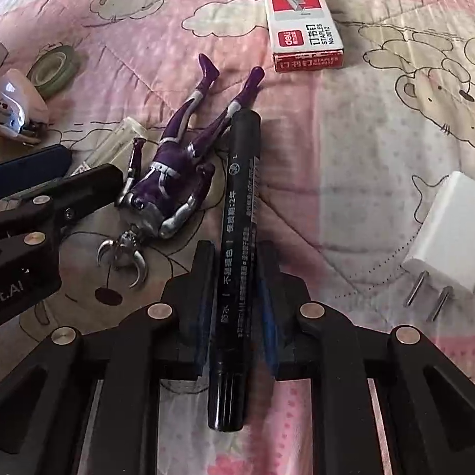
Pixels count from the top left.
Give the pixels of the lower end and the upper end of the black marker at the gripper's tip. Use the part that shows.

(224, 431) and (246, 109)

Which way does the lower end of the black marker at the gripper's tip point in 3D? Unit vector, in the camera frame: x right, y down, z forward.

x=-0.06, y=0.97, z=-0.21

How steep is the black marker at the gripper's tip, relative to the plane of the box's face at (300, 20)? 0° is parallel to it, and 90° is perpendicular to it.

1 degree

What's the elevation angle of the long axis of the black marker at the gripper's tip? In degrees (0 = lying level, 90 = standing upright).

1 degree

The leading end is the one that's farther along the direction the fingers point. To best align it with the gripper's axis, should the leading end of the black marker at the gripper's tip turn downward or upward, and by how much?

turn it 50 degrees down

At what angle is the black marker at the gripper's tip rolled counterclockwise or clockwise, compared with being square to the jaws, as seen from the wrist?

5 degrees CW

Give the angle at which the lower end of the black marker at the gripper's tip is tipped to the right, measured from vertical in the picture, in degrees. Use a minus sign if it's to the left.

-4

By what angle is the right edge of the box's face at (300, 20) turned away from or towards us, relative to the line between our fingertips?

10 degrees towards

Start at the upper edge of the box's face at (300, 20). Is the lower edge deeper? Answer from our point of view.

nope

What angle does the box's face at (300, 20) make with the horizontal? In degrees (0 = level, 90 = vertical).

0 degrees

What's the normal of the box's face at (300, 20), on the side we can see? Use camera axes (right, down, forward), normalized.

x=-0.16, y=-0.23, z=-0.96

